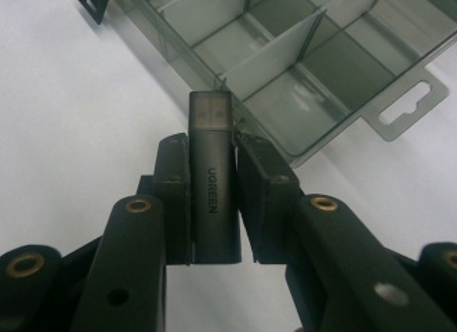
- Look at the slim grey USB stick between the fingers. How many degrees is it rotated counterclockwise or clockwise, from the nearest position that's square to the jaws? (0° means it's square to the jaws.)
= CCW by 2°
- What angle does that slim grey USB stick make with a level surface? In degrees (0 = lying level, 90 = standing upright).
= 1°
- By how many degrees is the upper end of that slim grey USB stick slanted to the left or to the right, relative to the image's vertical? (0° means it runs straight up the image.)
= left by 3°
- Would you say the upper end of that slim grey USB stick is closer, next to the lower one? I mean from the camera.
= no
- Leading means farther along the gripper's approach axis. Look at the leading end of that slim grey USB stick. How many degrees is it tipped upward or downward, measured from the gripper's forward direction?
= up by 55°
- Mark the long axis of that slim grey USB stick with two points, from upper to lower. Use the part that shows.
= 209,90 and 217,263
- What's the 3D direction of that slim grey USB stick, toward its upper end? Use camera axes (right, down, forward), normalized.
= [-0.06, -0.95, 0.31]
